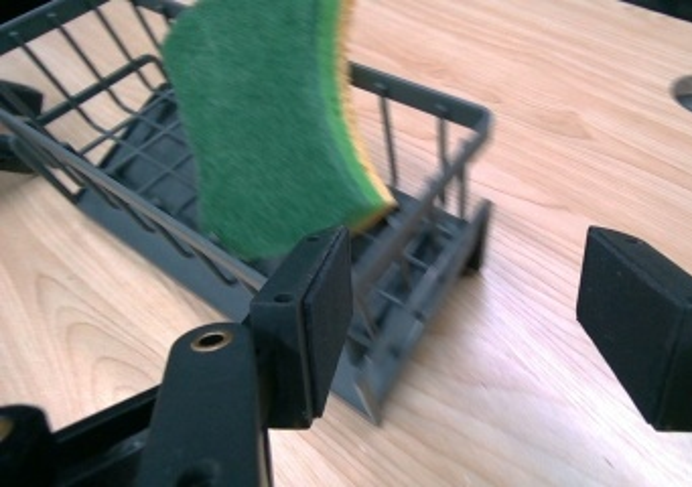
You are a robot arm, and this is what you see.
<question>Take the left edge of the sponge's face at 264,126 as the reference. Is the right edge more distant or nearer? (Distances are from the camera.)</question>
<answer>nearer</answer>
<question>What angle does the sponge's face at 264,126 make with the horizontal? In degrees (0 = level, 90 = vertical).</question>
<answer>50 degrees</answer>
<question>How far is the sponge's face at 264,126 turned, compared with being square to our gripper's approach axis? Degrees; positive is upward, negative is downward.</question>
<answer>5</answer>
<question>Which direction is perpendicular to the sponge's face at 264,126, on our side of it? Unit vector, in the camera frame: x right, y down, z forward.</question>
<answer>[-0.55, 0.19, -0.81]</answer>
